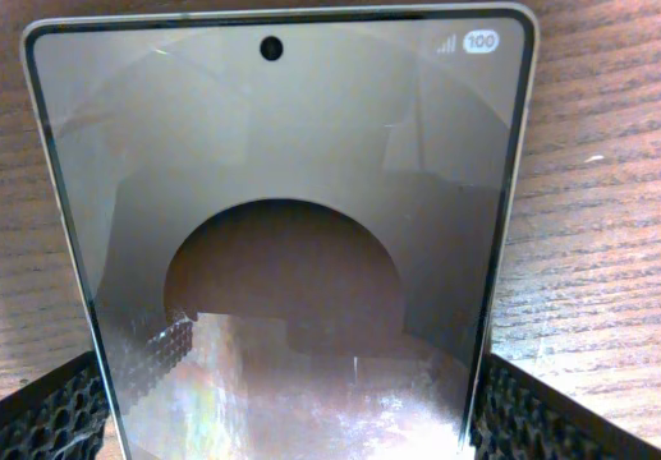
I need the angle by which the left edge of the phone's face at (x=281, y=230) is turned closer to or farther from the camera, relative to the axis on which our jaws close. 1 degree farther from the camera
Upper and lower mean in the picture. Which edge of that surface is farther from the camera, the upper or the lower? The lower edge
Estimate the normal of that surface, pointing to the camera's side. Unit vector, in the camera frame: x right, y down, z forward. [0.07, 0.39, -0.92]
